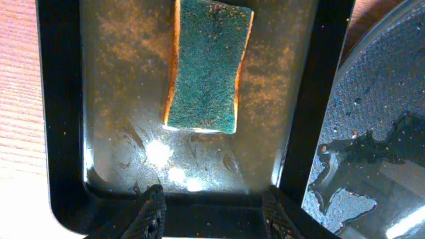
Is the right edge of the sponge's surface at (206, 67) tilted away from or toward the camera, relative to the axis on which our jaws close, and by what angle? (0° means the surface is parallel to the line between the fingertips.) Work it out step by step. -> Normal (right, down, forward): [0.04, 0.27, -0.96]
Line between the fingertips: [1.00, 0.01, -0.01]
Result: 3 deg away from the camera
